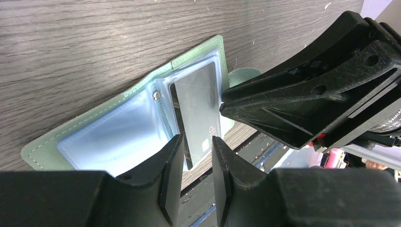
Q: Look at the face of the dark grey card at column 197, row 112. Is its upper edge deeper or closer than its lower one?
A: closer
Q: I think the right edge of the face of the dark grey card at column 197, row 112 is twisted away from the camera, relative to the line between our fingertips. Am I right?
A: yes
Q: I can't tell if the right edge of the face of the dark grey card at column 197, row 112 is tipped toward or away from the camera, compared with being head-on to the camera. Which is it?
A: away
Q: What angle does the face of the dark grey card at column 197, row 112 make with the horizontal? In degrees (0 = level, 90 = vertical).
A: 1 degree
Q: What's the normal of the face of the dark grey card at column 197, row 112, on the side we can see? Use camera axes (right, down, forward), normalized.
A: (0.70, 0.29, -0.65)
